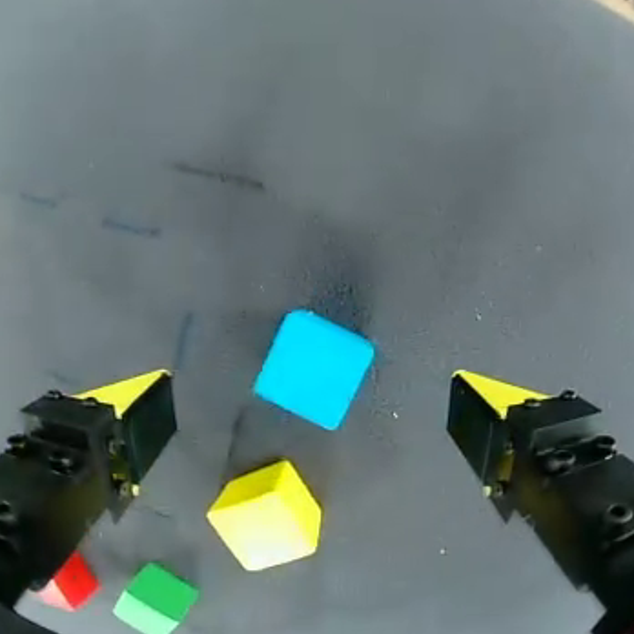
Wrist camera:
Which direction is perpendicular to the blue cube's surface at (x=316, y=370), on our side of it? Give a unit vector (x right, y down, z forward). [-0.07, 0.05, -1.00]
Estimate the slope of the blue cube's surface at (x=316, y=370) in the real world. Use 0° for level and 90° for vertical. 1 deg
